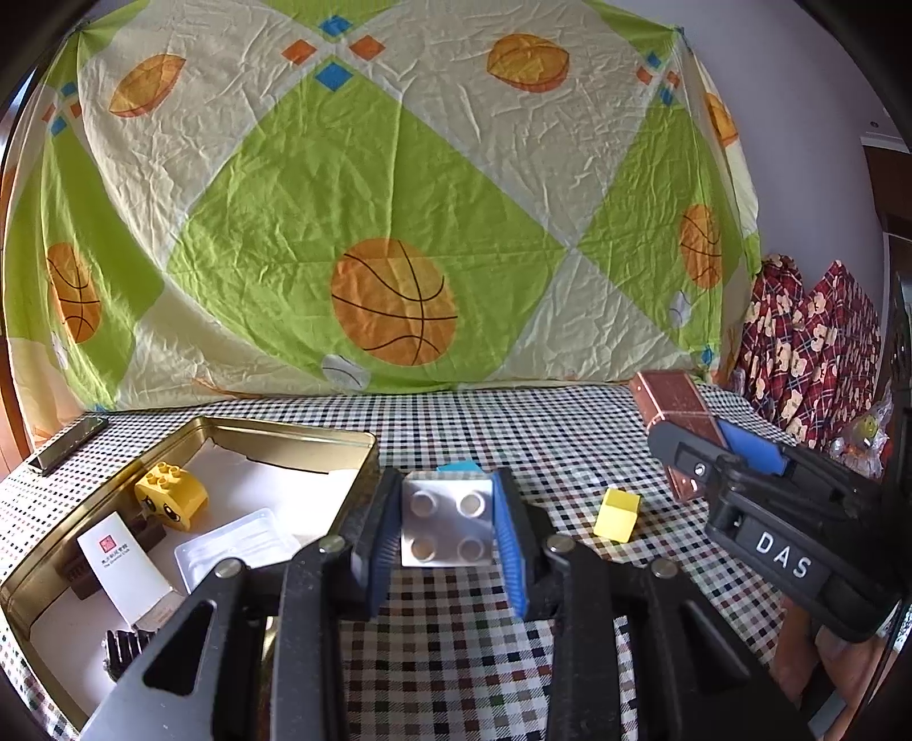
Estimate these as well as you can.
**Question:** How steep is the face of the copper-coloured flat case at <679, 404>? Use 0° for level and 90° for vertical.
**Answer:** 28°

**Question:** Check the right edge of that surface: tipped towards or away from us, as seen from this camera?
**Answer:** Away

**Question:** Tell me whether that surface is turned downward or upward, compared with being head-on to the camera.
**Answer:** Up

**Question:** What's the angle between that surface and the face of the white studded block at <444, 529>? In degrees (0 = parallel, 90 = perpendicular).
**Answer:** 42°

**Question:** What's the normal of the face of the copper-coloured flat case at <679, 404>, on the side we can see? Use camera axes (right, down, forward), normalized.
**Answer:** x=0.12, y=-0.69, z=-0.71

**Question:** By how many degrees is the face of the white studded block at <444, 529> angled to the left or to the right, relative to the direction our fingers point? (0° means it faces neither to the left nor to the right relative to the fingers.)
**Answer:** 0°

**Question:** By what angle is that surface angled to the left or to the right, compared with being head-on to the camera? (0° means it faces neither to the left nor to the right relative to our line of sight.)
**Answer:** 1° right

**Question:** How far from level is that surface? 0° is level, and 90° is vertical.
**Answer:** 70°

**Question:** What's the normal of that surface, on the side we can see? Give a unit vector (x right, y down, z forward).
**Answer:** x=0.04, y=-0.04, z=-1.00

